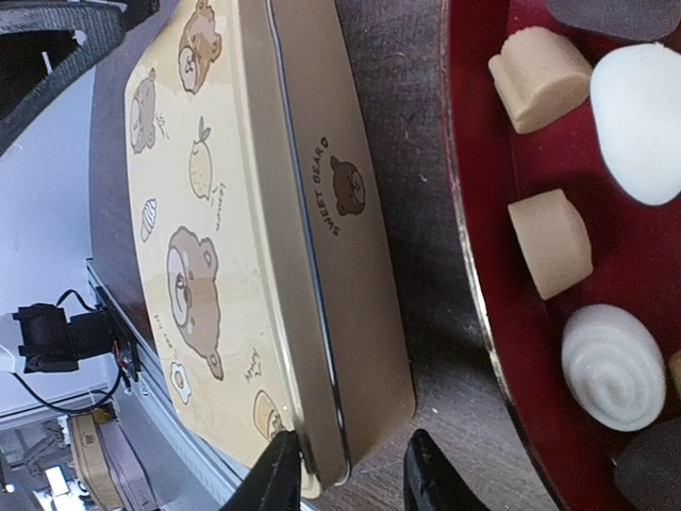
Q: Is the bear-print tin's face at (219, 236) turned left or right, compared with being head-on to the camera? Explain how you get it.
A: Normal (right, down, forward): x=-0.66, y=0.14, z=-0.73
Result: left
